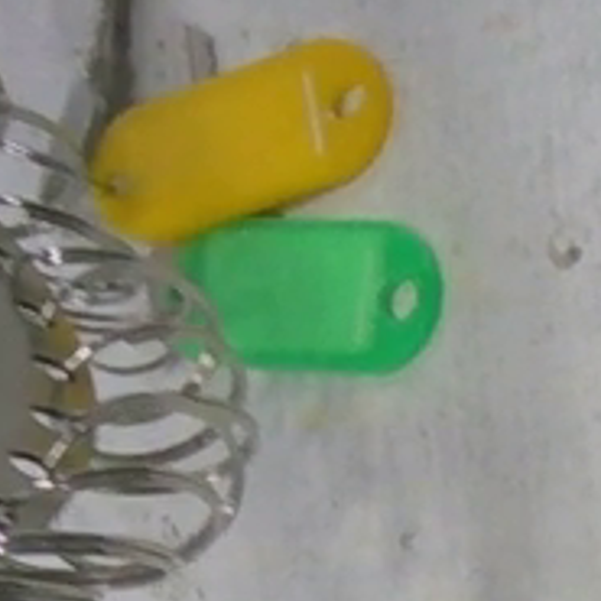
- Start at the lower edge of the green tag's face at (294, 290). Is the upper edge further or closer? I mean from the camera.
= Further.
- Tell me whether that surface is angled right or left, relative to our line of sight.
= Left.
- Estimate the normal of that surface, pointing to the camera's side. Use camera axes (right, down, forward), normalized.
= x=-0.70, y=-0.26, z=-0.66
